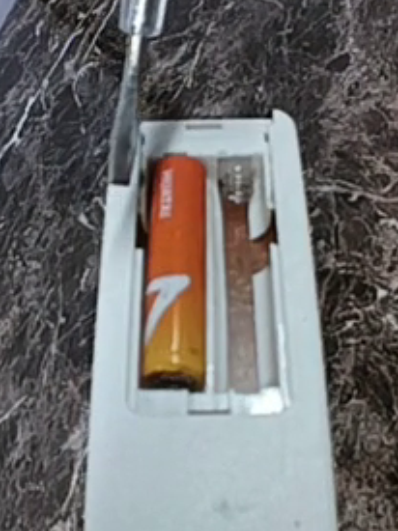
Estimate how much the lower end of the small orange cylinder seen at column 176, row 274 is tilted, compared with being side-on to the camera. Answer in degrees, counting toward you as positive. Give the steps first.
Ends: lower column 175, row 390; upper column 178, row 157
Axis, upper to lower (right, down, forward): [0.01, 0.85, -0.53]
Result: 32
